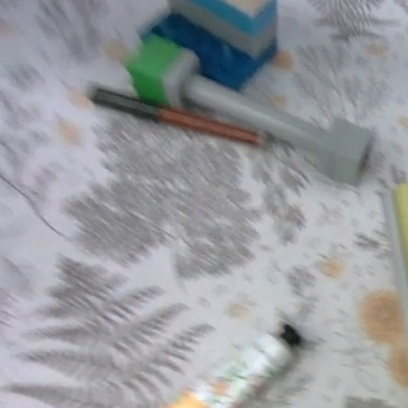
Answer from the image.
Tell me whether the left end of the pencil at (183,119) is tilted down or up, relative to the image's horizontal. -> Up
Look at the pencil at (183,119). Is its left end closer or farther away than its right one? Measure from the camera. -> Farther away
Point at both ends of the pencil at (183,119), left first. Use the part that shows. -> (88,94) and (263,140)
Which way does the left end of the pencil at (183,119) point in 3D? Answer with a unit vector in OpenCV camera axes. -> x=-0.96, y=-0.19, z=0.21
